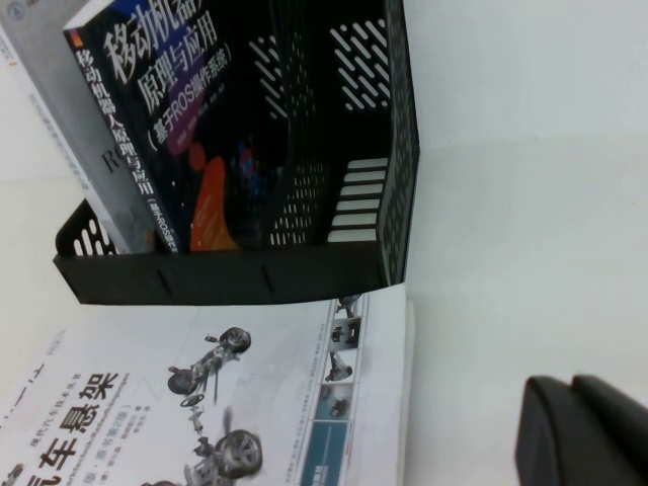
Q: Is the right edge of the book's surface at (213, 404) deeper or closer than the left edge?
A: closer
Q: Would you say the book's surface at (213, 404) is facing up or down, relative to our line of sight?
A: up
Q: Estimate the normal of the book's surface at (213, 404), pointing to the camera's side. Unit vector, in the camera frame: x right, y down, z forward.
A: [-0.20, -0.76, -0.61]
